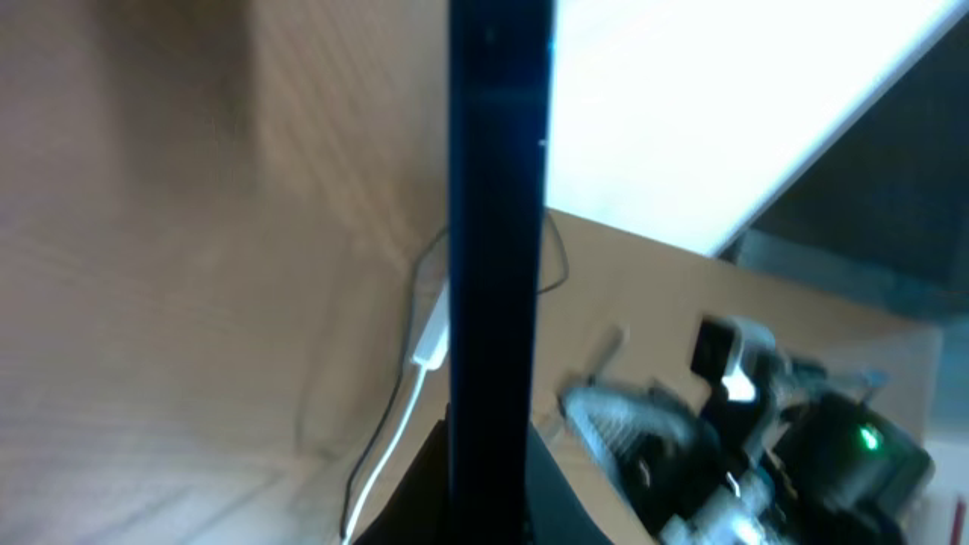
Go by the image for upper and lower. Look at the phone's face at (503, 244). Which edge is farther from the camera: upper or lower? lower
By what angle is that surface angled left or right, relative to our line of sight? right by 5°
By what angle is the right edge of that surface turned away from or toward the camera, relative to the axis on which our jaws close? away by 3°
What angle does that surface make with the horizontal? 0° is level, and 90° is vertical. 69°
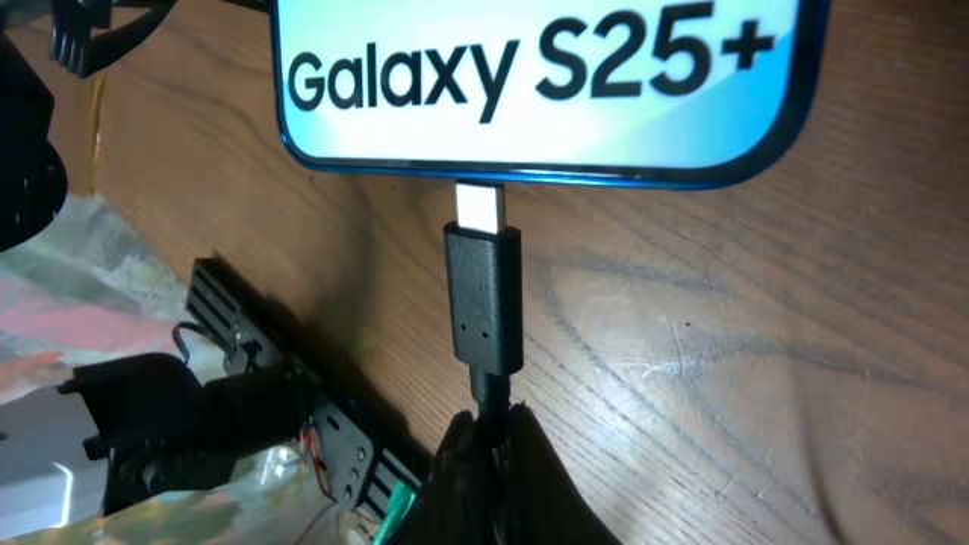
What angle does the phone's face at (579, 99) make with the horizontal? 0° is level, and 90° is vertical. 13°
